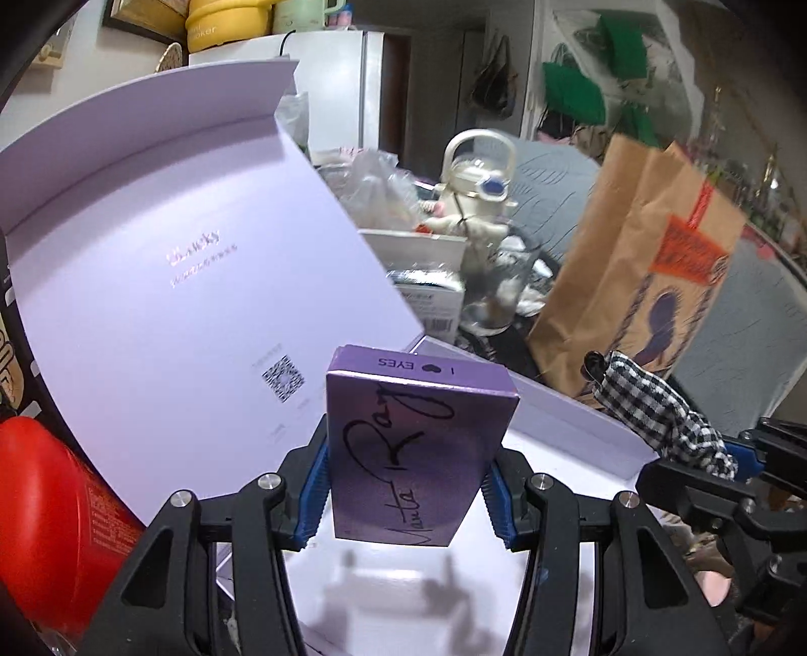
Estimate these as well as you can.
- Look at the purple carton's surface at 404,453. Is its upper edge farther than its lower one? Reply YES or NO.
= NO
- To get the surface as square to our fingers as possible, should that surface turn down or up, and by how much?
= Turn it 10 degrees up
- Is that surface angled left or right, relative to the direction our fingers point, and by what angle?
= 2 degrees left
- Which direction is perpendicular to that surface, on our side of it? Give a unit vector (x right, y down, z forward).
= (-0.03, 0.38, -0.92)
